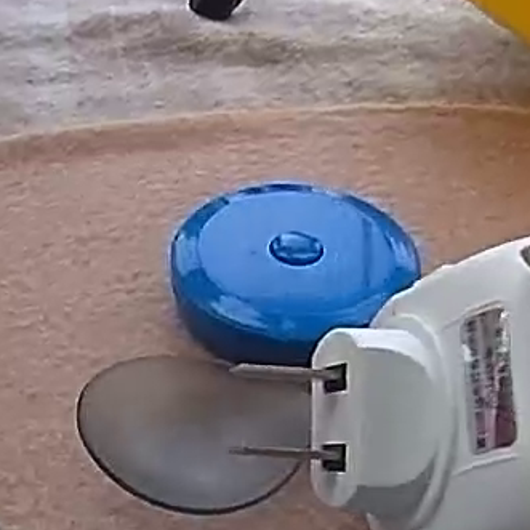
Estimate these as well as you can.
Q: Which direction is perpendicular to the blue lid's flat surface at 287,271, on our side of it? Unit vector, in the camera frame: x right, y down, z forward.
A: [0.01, -0.73, -0.68]
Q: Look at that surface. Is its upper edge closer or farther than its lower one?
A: Farther.
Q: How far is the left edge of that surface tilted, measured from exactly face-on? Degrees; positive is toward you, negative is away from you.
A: 2
